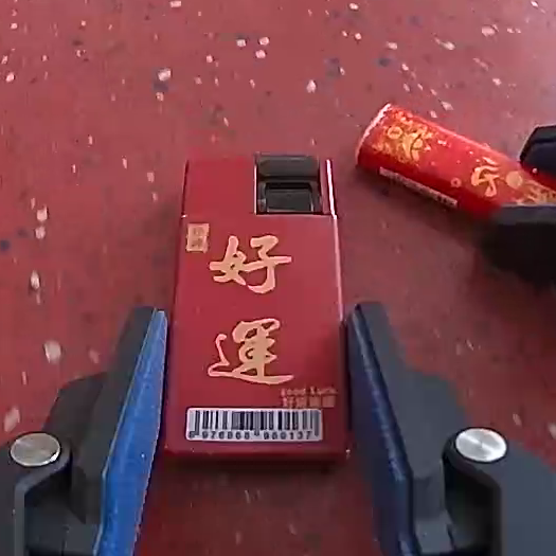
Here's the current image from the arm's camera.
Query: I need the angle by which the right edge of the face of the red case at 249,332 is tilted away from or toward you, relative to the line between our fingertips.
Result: Toward by 3°.
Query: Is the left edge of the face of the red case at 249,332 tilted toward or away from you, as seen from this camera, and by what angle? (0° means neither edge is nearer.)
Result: Away by 2°.
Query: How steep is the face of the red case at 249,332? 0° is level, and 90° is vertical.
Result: 2°.
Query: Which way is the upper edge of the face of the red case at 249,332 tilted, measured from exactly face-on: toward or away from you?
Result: Away.
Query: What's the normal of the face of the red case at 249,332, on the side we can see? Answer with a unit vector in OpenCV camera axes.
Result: (0.00, -0.50, -0.87)
